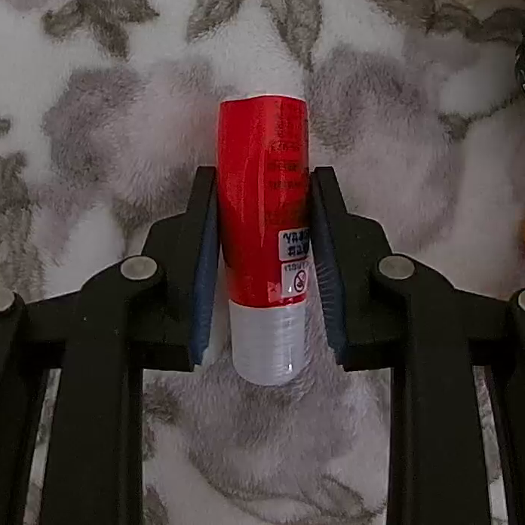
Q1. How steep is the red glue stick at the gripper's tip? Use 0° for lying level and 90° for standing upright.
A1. 13 degrees

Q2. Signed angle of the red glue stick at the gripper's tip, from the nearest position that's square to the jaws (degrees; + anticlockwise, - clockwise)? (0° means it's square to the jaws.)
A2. 2

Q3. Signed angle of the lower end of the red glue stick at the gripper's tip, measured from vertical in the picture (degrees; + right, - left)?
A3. 2

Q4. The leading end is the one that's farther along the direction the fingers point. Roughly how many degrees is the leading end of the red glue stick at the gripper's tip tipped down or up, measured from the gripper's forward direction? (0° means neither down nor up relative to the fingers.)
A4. 70 degrees up

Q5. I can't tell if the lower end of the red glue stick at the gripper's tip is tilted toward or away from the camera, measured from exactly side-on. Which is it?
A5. away

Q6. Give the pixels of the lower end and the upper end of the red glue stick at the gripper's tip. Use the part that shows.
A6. (268, 386) and (260, 94)

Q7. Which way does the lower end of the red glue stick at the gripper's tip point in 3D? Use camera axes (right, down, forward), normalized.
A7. [0.03, 0.94, 0.34]

